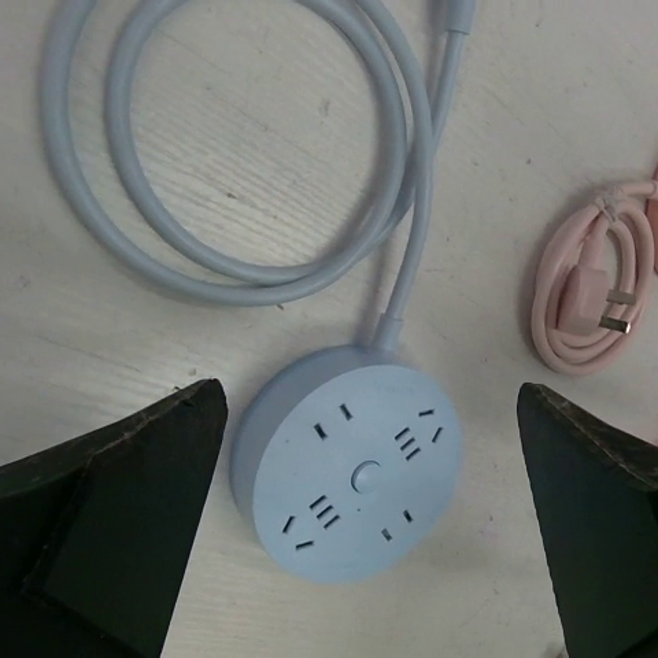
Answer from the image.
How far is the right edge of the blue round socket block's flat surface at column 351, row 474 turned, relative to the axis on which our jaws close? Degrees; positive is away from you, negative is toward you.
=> 31
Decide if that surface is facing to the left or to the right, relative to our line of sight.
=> to the right
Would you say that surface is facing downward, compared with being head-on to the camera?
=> yes
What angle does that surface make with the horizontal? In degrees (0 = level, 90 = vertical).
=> 0°
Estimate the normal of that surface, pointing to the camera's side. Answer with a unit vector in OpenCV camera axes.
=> (0.41, 0.22, -0.88)
